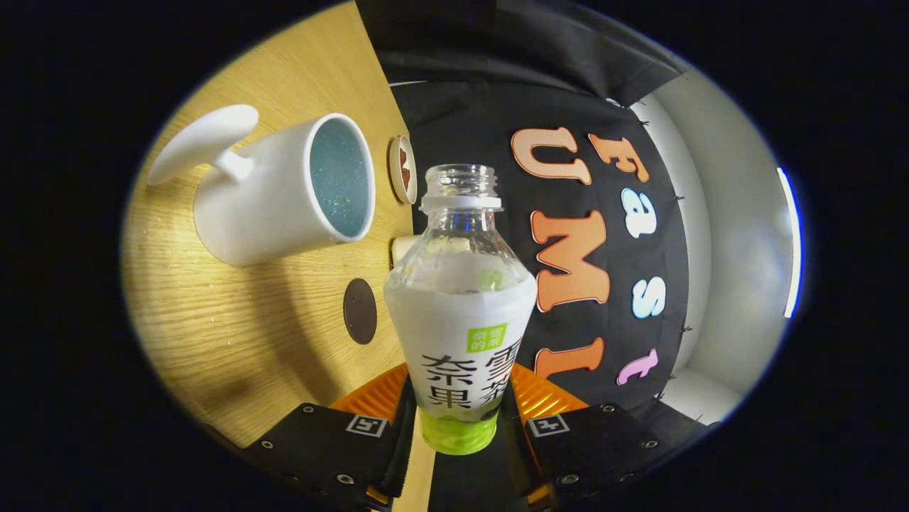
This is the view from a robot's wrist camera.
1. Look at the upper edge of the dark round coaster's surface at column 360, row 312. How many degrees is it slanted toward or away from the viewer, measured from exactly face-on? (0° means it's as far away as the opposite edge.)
away by 7°
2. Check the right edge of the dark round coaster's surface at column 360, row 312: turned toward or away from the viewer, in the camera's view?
away
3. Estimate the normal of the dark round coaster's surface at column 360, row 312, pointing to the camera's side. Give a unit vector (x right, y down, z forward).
x=0.99, y=-0.11, z=-0.05
